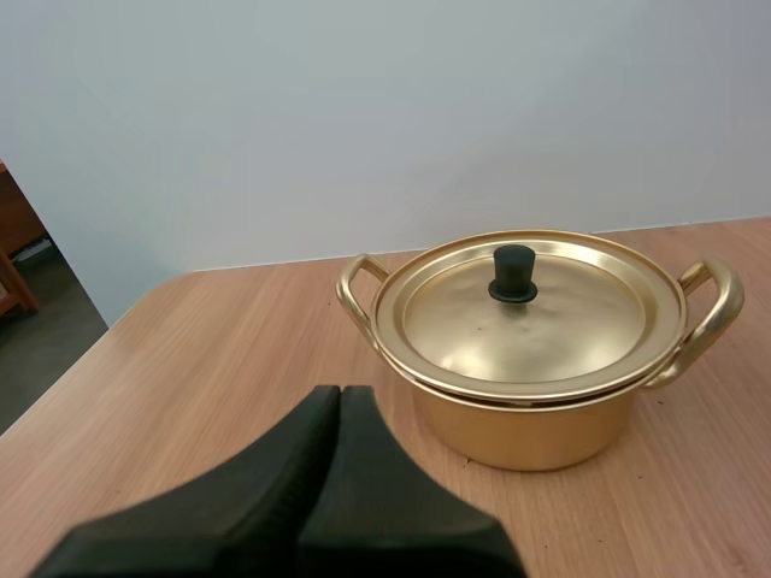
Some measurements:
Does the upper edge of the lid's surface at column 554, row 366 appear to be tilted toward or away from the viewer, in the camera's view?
away
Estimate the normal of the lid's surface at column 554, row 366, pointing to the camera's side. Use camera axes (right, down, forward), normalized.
x=-0.18, y=-0.85, z=-0.49
